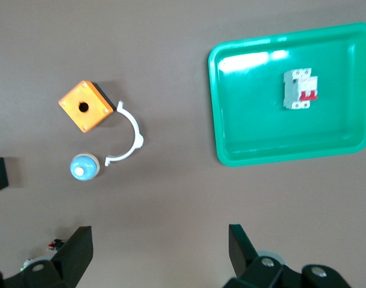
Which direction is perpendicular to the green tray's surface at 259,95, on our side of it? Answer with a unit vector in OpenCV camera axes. (0.00, 0.22, -0.97)
